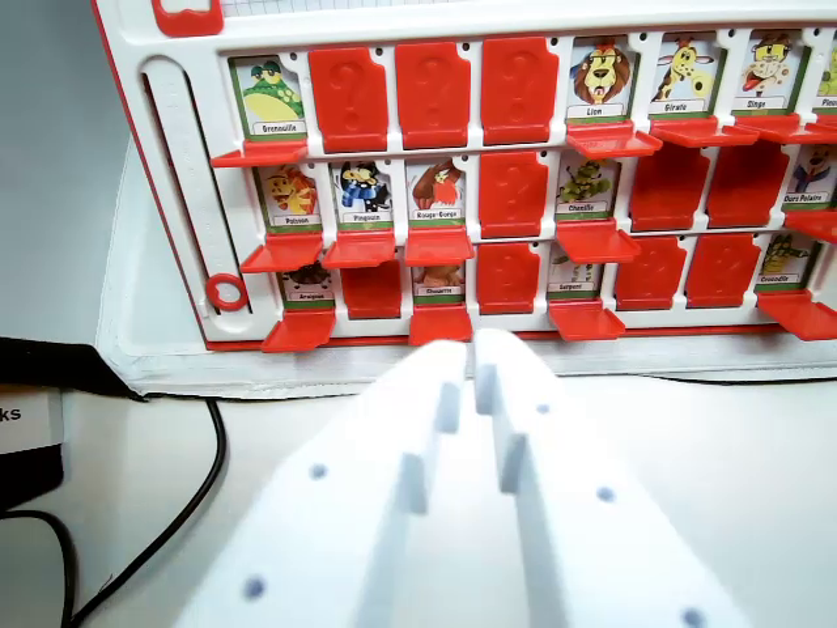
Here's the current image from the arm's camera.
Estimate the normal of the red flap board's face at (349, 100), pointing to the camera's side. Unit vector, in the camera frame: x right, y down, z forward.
[-0.02, 0.47, -0.88]
